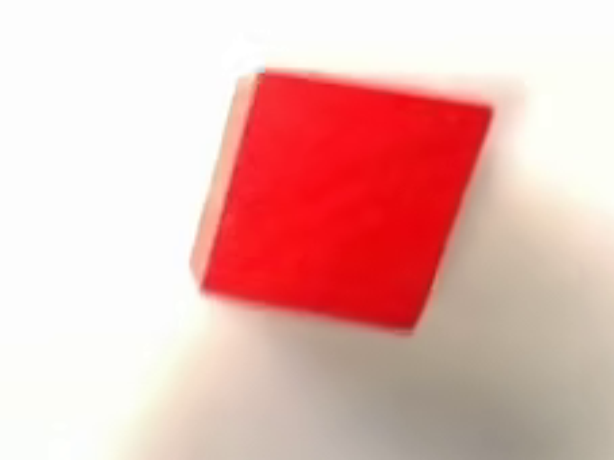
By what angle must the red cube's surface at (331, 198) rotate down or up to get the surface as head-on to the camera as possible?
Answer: Turn it 3° up
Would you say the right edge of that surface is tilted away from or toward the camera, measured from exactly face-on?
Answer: Away from the camera
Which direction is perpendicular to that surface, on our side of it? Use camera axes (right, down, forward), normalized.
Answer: (0.14, 0.08, -0.99)
